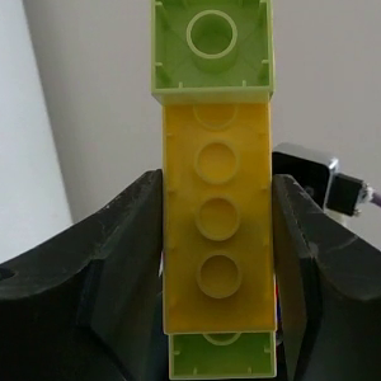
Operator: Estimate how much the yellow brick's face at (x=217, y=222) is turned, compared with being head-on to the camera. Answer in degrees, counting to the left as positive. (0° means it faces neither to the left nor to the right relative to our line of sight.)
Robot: 1
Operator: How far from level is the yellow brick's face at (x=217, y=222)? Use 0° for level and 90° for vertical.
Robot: 84 degrees
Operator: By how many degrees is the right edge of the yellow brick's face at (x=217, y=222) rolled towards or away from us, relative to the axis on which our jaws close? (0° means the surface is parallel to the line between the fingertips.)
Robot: 3 degrees away from us
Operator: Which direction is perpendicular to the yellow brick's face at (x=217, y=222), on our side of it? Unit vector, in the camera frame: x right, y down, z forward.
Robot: [-0.06, -0.02, -1.00]
